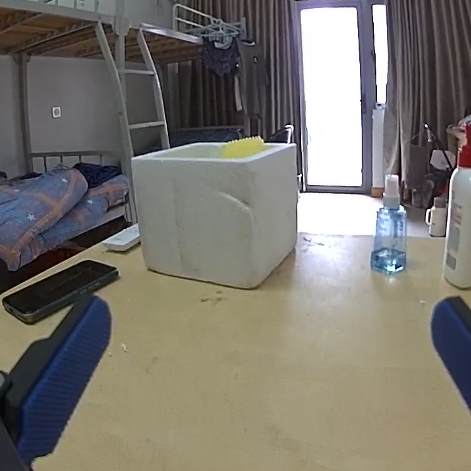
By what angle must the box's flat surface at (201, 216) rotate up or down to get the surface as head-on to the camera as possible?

turn it 20° up

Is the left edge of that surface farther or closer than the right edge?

farther

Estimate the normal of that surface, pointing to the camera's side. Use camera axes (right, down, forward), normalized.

(-0.44, 0.33, -0.84)

